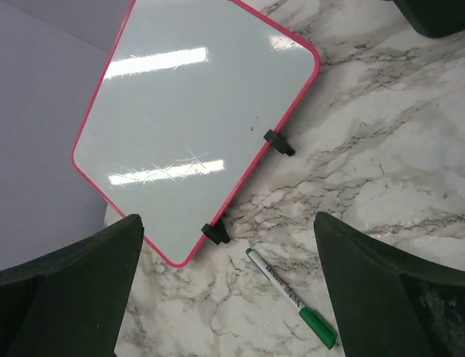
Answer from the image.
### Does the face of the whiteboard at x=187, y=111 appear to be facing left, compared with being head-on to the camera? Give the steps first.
Normal (right, down, forward): x=-0.43, y=0.13, z=-0.90
Result: Yes.

